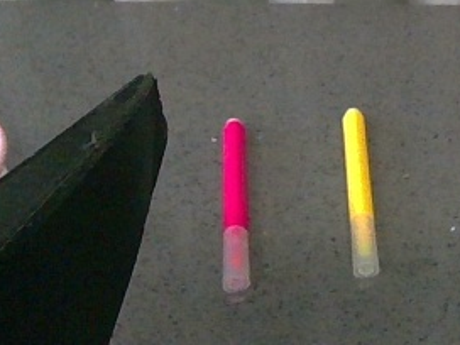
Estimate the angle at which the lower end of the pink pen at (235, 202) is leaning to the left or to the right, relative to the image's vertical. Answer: Right by 1°
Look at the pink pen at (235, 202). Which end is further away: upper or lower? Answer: Upper
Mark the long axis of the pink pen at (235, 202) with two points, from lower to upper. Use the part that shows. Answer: (237, 292) and (233, 119)
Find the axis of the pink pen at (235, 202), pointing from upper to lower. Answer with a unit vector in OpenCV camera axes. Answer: [0.03, 0.74, -0.67]
